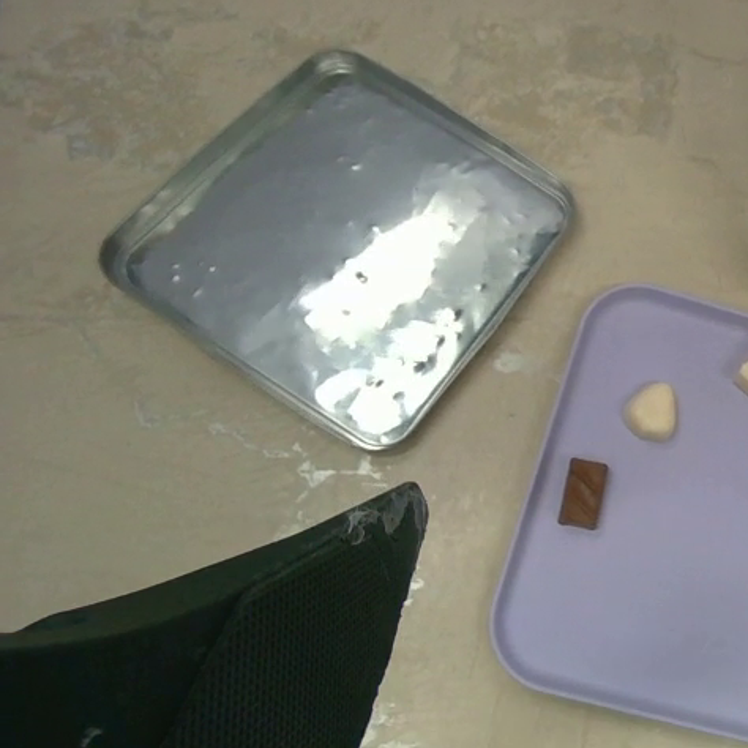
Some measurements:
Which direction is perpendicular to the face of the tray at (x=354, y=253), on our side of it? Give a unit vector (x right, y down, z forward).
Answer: x=-0.25, y=-0.27, z=-0.93
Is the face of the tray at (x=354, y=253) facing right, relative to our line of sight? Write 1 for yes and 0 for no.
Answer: 0
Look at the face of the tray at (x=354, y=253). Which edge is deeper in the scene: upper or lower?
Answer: upper
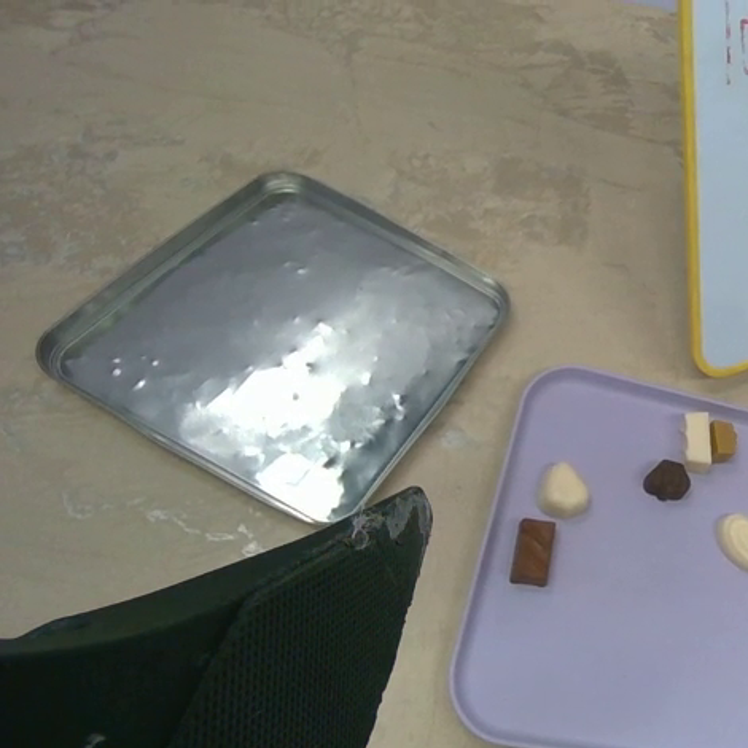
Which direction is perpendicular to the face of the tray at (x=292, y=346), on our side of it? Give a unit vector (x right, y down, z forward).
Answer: x=-0.08, y=-0.47, z=-0.88
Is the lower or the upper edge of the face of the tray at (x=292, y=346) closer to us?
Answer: lower
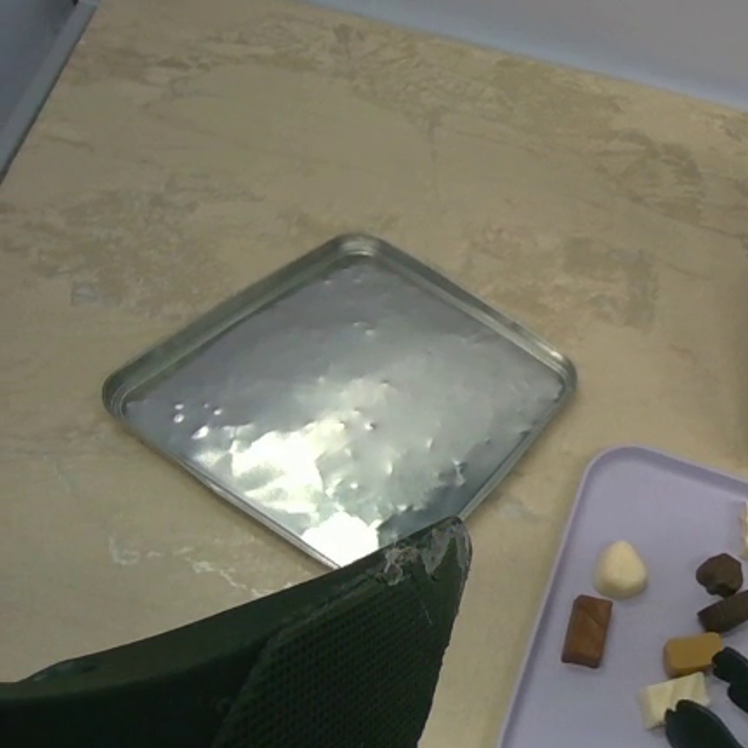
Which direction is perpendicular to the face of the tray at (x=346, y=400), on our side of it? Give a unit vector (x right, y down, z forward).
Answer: x=-0.02, y=-0.57, z=-0.82
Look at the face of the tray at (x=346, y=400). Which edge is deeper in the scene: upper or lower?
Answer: upper
